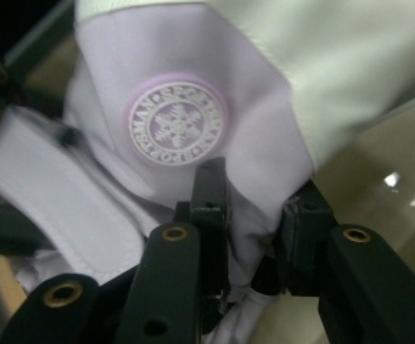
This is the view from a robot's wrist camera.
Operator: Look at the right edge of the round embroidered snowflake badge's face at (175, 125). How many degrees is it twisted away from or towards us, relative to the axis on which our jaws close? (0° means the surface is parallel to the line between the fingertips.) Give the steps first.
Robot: Normal (right, down, forward): (-0.02, 0.33, -0.94)
Line between the fingertips: (1.00, 0.01, -0.02)
Result: 0°
